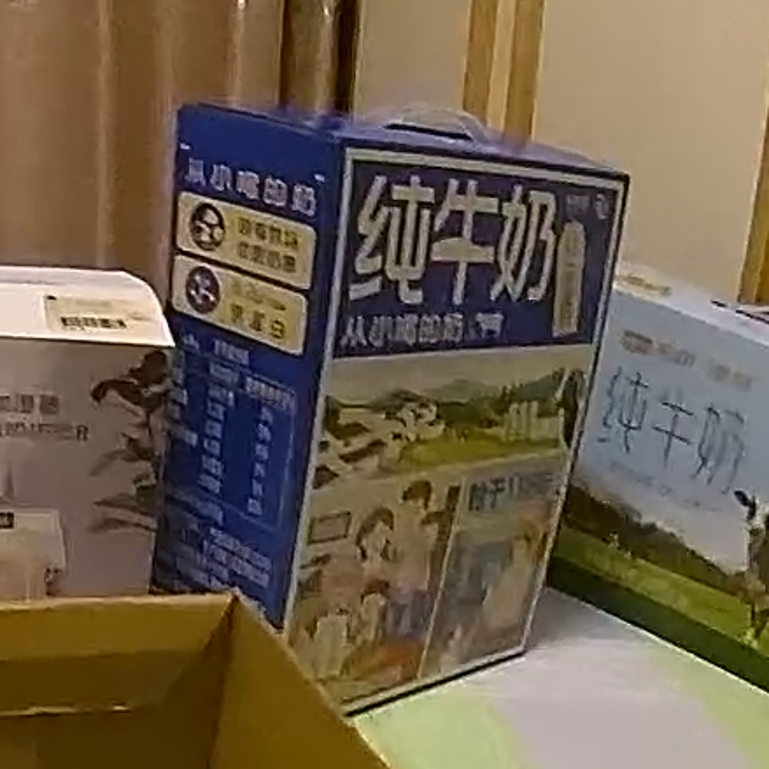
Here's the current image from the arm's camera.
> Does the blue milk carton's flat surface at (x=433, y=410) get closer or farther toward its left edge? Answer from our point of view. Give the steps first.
Normal (right, down, forward): (0.74, 0.29, -0.60)
Result: closer
